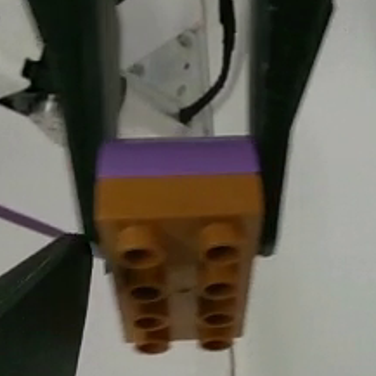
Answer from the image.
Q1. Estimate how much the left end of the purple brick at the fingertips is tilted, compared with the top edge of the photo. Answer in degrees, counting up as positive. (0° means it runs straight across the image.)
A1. -1

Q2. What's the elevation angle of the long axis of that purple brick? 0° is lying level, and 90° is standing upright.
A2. 42 degrees

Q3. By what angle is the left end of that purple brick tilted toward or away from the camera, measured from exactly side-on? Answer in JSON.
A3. {"direction": "away", "degrees": 1}

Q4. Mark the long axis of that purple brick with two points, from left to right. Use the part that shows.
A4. column 97, row 159 and column 257, row 155

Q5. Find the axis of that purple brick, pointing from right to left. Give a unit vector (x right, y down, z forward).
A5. (-1.00, 0.03, 0.01)

